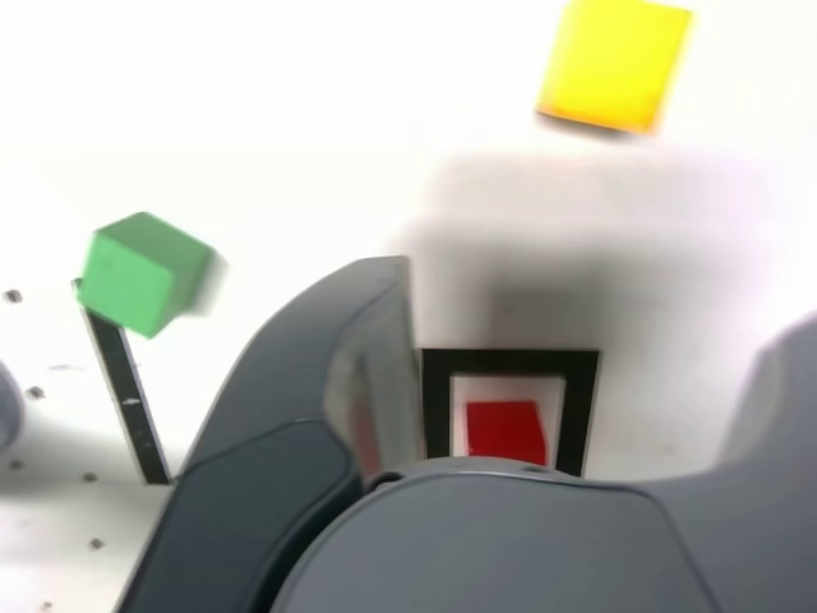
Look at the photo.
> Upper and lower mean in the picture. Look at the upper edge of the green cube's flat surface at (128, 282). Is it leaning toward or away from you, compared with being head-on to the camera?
toward me
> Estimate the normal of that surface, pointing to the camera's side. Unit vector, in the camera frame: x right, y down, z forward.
(-0.06, 0.40, -0.92)
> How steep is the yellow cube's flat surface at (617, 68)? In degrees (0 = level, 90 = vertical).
1°
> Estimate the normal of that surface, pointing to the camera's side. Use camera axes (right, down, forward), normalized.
(-0.07, 0.40, -0.91)
